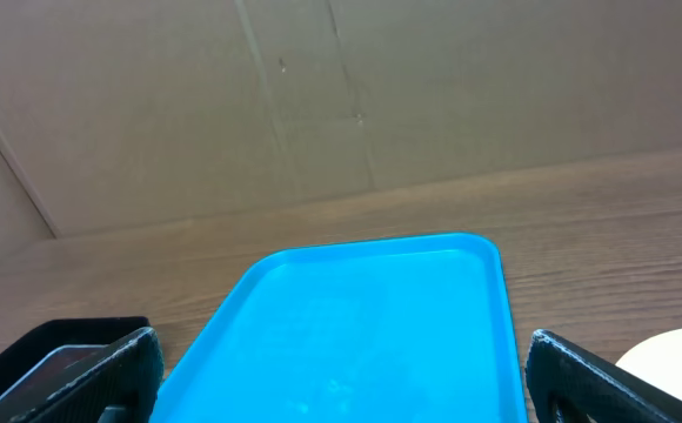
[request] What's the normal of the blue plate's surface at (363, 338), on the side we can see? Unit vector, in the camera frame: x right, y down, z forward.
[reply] (-0.27, -0.87, -0.41)
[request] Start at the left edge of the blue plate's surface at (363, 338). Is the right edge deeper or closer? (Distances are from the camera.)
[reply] closer
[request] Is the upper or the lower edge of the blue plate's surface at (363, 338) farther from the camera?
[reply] upper
